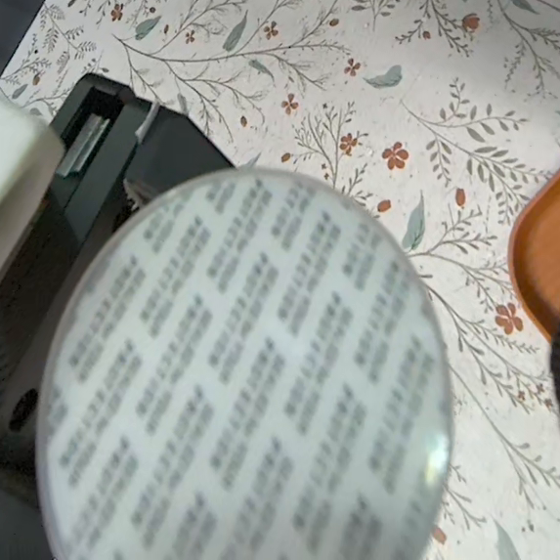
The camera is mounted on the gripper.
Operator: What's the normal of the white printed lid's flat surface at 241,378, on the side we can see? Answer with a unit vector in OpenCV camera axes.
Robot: (-0.02, -0.17, -0.99)
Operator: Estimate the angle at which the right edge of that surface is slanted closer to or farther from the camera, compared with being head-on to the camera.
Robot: Closer by 4 deg.
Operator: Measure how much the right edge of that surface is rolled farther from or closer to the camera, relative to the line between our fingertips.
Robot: 0 deg.
